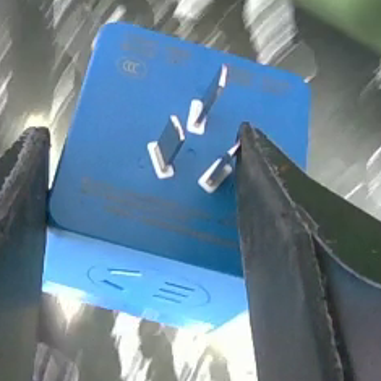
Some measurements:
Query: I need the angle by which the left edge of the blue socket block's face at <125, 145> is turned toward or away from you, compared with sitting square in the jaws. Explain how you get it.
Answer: Normal (right, down, forward): (0.23, -0.36, -0.90)
Line between the fingertips: (1.00, -0.01, 0.05)
Result: 11° toward me
